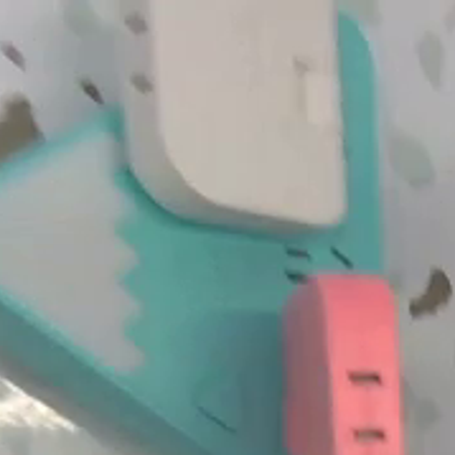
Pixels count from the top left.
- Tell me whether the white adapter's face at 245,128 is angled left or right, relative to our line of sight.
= right
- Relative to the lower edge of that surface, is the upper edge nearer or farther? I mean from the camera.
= farther
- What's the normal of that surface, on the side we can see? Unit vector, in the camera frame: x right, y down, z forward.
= [0.55, -0.21, -0.81]
